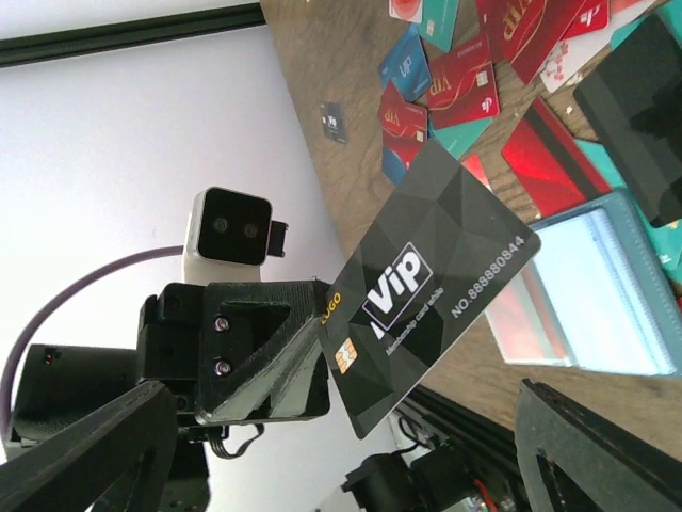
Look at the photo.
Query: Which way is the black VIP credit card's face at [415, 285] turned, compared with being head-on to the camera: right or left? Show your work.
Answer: Normal (right, down, forward): x=-0.79, y=-0.18, z=-0.58
Result: left
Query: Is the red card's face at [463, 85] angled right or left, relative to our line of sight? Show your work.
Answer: Normal (right, down, forward): x=-0.91, y=0.30, z=-0.27
Result: left
